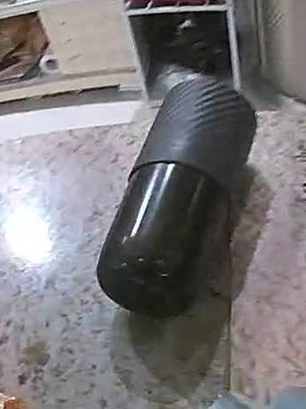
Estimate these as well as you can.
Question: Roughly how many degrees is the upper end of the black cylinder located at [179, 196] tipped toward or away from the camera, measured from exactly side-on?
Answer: 34° away from the camera

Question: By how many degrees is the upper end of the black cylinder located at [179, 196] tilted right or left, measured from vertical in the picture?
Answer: 20° right

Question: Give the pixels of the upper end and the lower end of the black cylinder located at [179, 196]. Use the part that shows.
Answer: [220, 80] and [137, 314]

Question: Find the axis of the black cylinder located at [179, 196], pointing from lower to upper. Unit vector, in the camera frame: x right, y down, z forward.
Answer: (0.30, -0.81, 0.50)

